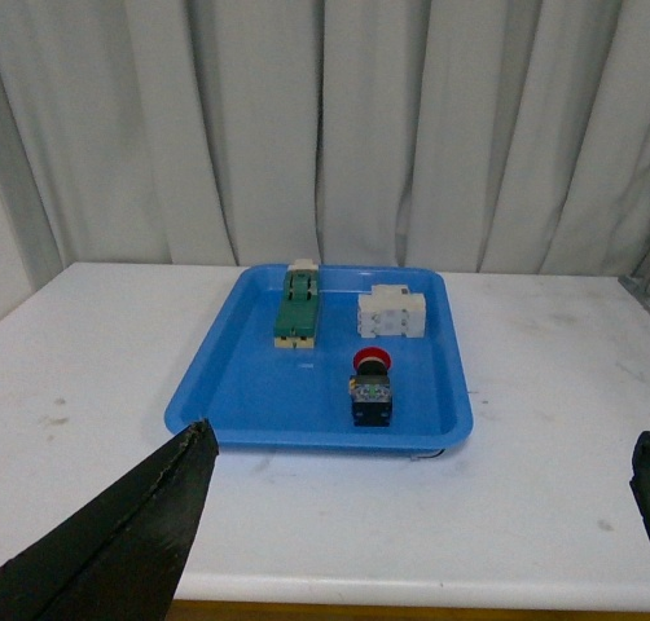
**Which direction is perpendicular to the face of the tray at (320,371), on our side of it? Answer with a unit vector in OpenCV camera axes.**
(-0.02, -0.86, -0.51)

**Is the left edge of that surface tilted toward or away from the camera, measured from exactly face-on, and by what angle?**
Away by 3 degrees.

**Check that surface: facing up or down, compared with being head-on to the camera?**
Up.

